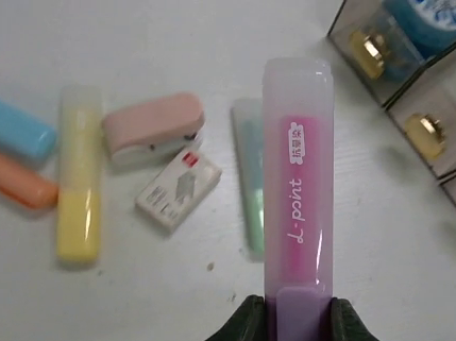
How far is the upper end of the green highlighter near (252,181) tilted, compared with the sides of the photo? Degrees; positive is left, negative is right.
4
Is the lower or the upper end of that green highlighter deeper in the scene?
upper
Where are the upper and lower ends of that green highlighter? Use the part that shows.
(246,99) and (257,257)
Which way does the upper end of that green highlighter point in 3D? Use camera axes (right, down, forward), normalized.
x=-0.04, y=-0.94, z=0.35
